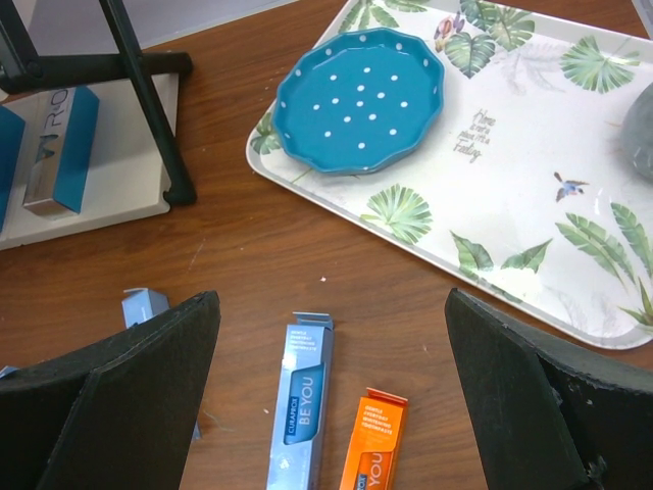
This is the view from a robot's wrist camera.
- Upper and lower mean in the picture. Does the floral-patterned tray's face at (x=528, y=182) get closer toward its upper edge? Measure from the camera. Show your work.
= Normal (right, down, forward): [-0.25, -0.34, -0.91]
Result: No
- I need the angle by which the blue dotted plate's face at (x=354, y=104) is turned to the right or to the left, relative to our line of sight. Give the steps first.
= Normal (right, down, forward): [-0.28, -0.34, -0.90]
Result: Left by 17 degrees
